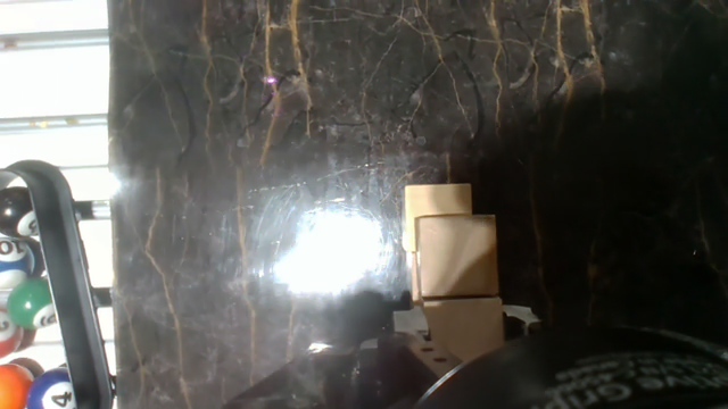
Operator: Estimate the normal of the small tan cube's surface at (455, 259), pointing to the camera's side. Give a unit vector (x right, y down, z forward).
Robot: (-0.05, -0.04, -1.00)
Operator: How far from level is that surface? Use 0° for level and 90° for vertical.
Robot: 0 degrees
